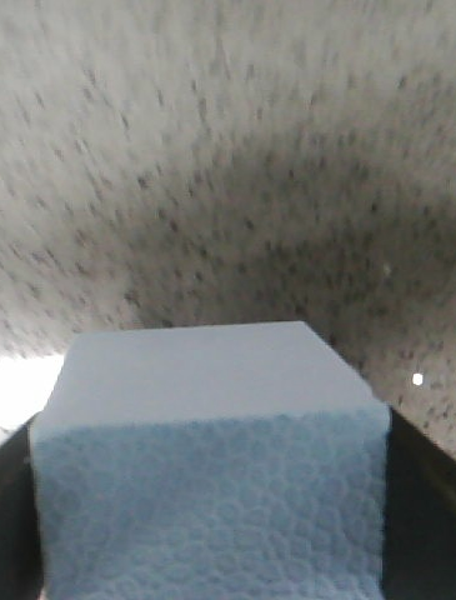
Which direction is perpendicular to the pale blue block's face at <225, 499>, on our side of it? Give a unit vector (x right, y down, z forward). (0.13, 0.19, -0.97)
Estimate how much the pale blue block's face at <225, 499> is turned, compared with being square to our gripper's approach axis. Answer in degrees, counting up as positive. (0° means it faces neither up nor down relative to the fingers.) 11
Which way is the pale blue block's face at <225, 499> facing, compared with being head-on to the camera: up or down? down
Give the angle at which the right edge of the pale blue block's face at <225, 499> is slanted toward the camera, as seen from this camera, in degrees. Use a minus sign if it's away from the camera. -8
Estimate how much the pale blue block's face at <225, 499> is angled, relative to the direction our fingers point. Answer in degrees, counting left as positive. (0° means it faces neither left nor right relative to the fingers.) -7
